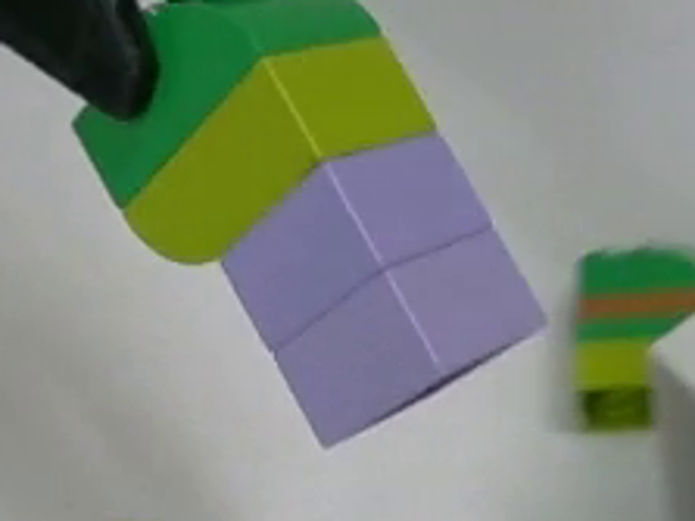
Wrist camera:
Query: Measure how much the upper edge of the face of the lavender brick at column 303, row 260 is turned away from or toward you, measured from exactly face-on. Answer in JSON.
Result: {"direction": "toward", "degrees": 14}
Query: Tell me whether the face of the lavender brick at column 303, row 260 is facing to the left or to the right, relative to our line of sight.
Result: left
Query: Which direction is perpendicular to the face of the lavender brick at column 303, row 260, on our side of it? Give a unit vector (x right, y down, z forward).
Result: [-0.58, 0.19, -0.79]
